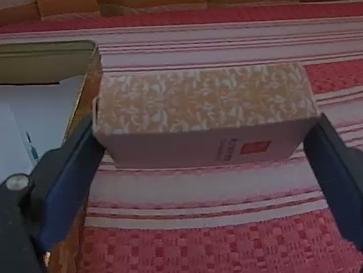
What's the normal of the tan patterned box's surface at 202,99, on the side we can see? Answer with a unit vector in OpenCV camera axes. [-0.02, -0.41, -0.91]
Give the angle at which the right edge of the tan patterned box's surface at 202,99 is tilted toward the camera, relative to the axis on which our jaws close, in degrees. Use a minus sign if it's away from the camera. -1
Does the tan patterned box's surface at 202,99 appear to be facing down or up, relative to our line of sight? up
